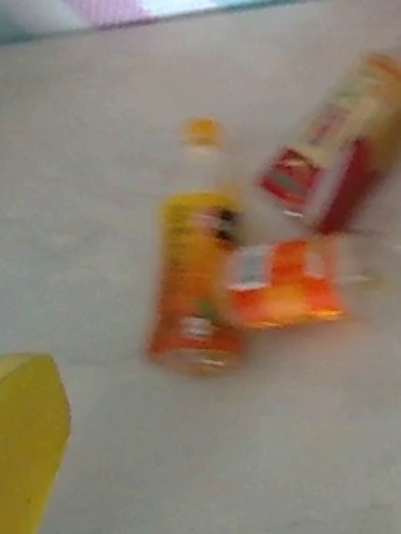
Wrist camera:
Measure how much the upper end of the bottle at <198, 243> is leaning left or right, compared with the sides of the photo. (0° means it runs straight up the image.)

6° right

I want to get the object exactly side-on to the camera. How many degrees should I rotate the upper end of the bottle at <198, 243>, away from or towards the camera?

turn it 31° towards the camera

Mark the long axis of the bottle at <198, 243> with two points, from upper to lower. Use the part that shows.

<210, 119> and <185, 375>

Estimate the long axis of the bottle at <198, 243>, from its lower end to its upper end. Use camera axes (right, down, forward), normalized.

(0.06, -0.88, 0.47)

